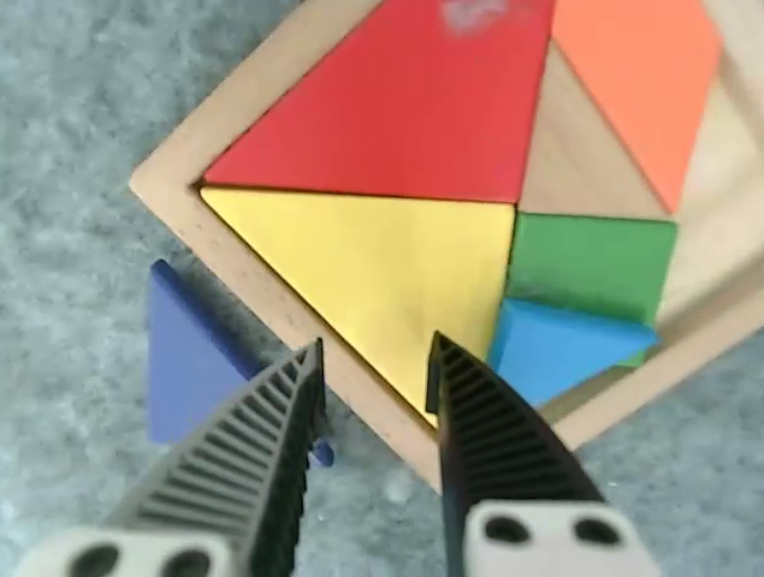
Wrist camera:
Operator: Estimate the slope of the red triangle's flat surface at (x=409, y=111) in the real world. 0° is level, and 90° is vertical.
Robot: 0°
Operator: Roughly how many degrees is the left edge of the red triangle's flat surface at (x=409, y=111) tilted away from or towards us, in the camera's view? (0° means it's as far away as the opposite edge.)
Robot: towards by 2°
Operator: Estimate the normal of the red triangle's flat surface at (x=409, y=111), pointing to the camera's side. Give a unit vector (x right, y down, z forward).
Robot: [-0.01, 0.35, -0.94]
